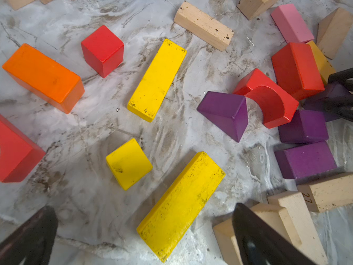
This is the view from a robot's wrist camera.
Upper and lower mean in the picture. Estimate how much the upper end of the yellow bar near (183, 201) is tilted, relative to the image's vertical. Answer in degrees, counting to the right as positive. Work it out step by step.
Ends: upper (213, 159); lower (149, 248)
Result: 36
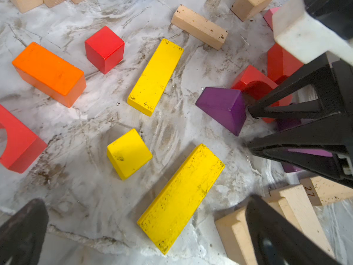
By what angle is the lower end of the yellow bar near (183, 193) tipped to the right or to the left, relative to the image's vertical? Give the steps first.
Ends: lower (151, 240); upper (213, 152)
Result: 35 deg to the left
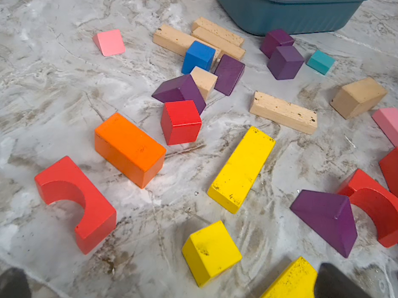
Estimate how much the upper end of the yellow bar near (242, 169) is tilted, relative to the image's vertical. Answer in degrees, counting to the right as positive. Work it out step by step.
Ends: upper (263, 132); lower (222, 206)
Result: 29
